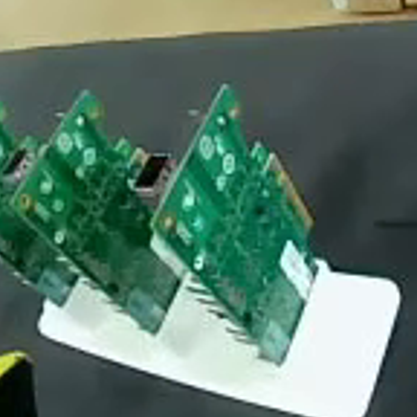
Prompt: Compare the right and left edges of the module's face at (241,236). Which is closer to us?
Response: the left edge

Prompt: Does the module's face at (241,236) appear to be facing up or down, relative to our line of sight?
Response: down

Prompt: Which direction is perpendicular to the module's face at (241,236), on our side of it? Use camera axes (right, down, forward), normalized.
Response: [0.81, 0.10, -0.58]

